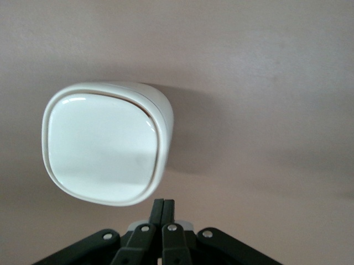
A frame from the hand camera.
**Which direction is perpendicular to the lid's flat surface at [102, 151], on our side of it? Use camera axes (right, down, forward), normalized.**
(-0.09, 0.26, -0.96)

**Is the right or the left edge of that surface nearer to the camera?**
The right edge

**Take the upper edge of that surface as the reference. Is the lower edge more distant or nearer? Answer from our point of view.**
More distant

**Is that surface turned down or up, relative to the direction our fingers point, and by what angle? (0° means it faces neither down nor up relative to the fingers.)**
8° down

